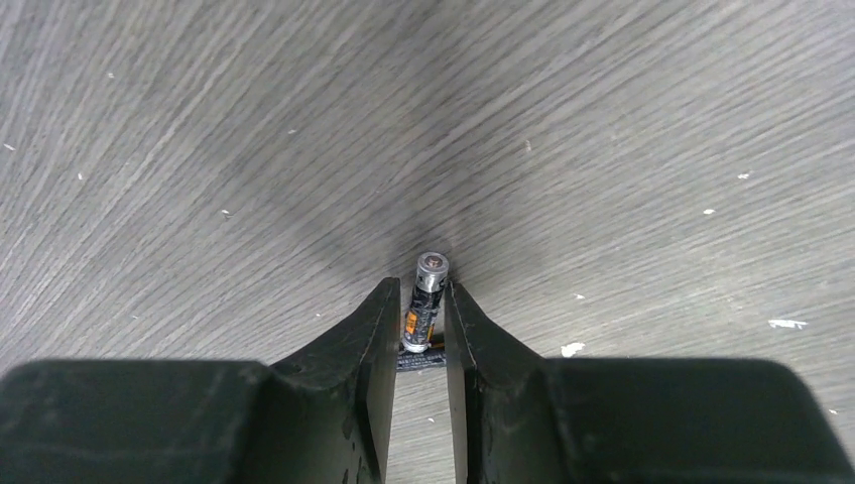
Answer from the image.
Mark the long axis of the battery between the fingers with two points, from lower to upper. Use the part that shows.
x=413, y=352 and x=436, y=253
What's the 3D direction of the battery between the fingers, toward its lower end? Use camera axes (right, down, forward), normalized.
(-0.17, 0.80, 0.57)
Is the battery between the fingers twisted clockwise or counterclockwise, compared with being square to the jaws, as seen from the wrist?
CW
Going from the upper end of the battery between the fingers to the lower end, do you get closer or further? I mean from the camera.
further
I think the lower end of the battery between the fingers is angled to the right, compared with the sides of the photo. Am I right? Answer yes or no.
no
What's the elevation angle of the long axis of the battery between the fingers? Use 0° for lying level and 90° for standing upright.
4°
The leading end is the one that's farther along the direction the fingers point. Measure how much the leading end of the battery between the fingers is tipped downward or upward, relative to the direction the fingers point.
75° up
